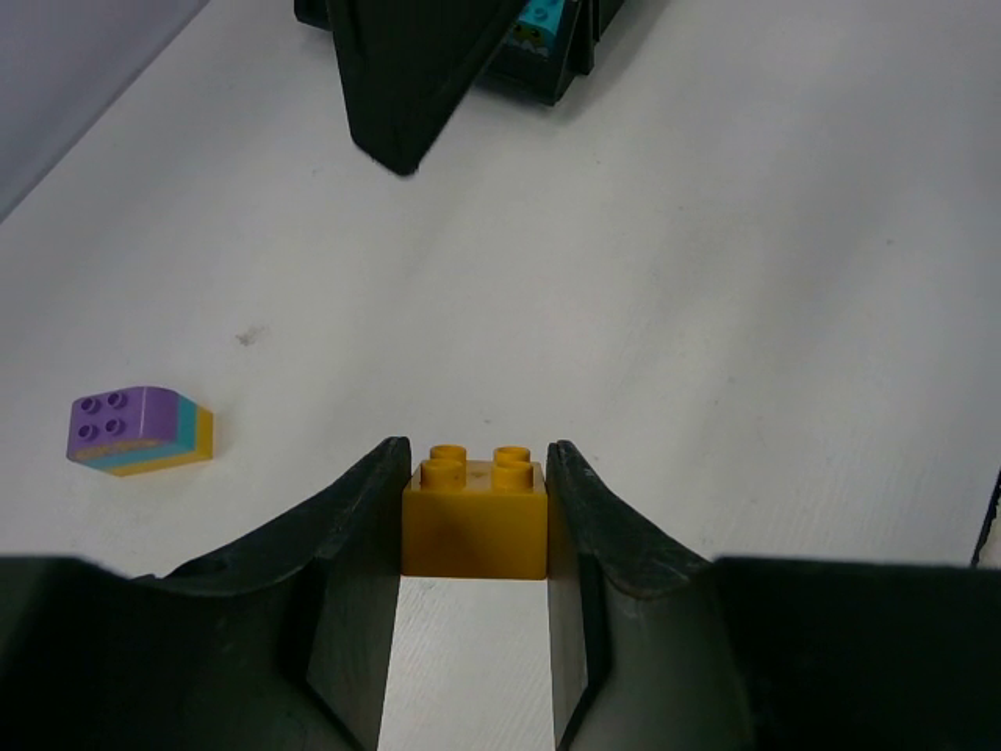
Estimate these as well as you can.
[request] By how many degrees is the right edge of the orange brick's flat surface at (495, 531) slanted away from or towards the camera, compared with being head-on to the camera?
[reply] 5 deg towards
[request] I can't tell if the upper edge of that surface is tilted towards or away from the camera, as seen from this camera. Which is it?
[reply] towards
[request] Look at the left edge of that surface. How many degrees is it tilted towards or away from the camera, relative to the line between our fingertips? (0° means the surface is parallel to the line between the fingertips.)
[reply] 4 deg away
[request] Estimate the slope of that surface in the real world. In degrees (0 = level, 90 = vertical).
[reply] 29 deg
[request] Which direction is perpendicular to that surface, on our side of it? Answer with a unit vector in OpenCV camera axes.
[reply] x=-0.07, y=0.12, z=-0.99
